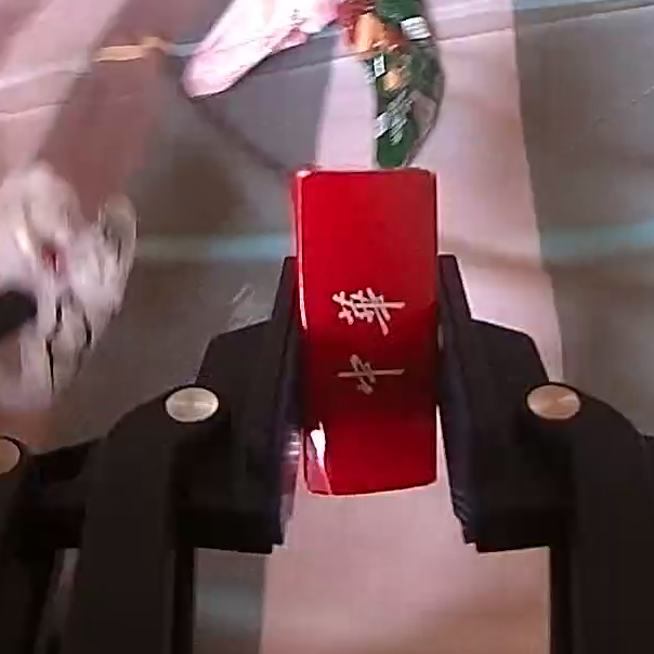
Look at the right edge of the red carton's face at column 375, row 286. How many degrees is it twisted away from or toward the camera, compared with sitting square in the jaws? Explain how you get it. Normal (right, down, forward): [-0.01, 0.06, -1.00]
Line between the fingertips: [1.00, 0.01, -0.07]
Result: Away by 4°.
